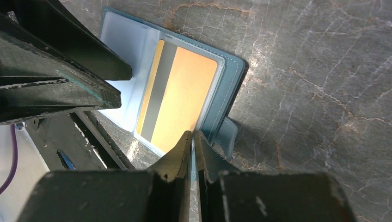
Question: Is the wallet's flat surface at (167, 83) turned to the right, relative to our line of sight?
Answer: no

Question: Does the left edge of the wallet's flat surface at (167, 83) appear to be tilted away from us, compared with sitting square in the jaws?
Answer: yes

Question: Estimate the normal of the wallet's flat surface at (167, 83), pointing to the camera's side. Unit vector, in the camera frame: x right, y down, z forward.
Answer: [-0.51, 0.10, -0.85]

